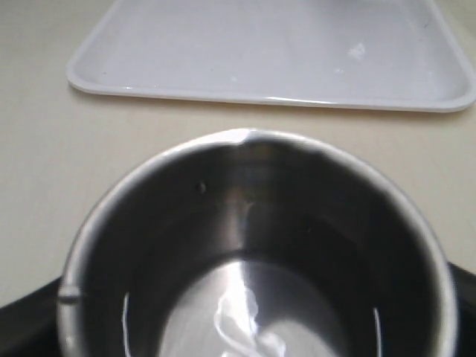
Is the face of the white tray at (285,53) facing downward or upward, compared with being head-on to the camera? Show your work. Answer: Normal (right, down, forward): [0.01, -0.64, -0.77]
Result: Upward
